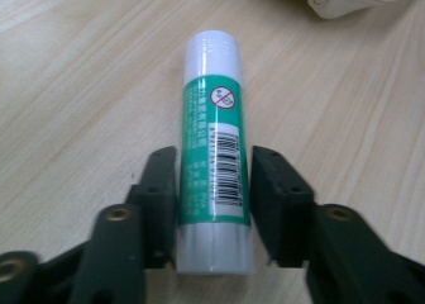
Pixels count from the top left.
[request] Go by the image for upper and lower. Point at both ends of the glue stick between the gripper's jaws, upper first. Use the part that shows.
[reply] (211,30) and (213,274)
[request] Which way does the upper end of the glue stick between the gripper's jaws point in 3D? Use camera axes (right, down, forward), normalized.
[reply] (-0.01, -0.92, 0.38)
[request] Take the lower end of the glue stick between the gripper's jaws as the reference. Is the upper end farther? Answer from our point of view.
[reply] yes
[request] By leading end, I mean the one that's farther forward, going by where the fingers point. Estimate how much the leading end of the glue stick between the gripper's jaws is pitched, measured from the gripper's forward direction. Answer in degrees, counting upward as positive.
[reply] 49
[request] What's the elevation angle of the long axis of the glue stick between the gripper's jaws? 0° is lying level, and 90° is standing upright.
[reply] 3°
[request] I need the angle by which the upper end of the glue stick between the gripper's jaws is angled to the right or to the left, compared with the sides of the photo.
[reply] to the left by 1°
